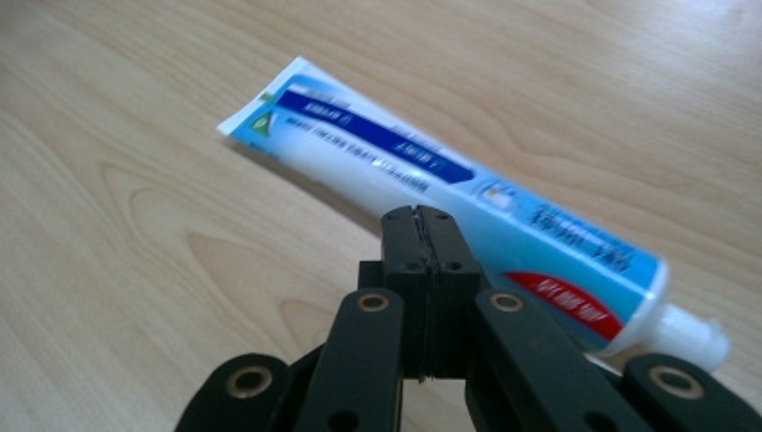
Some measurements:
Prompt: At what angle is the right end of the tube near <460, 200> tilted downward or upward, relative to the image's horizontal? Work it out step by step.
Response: Ends: right <728, 355>; left <243, 75>
Result: downward by 30 deg

